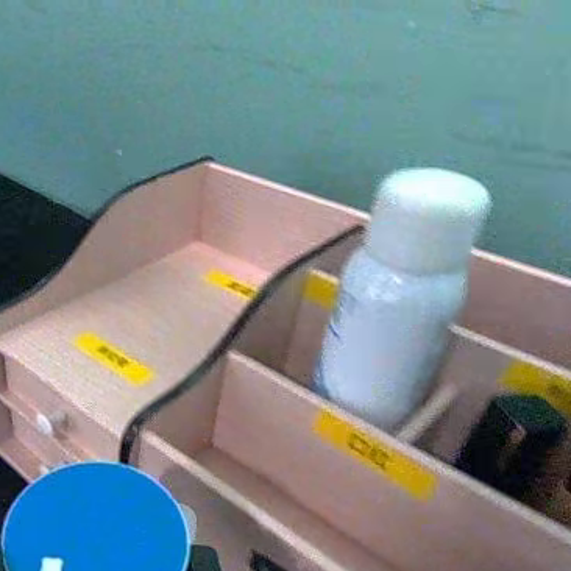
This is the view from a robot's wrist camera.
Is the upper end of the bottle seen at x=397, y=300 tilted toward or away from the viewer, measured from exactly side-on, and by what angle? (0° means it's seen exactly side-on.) Toward by 25°.
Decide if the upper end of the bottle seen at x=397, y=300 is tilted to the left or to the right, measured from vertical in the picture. Right.
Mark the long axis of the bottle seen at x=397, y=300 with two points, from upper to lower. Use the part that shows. x=438, y=169 and x=359, y=421
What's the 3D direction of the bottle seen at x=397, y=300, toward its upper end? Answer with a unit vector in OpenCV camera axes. x=0.15, y=-0.90, z=-0.41
